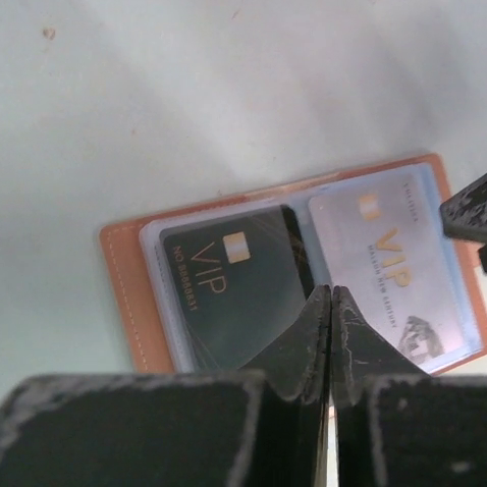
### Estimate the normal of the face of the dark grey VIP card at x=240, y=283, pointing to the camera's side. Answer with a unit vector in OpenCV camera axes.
x=0.16, y=-0.11, z=-0.98

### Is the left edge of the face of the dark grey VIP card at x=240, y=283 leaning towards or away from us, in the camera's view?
towards

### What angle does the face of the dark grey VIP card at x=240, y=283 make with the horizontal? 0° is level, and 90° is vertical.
1 degree

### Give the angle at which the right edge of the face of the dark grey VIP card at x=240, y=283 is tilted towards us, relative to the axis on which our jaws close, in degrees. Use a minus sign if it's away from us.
-21

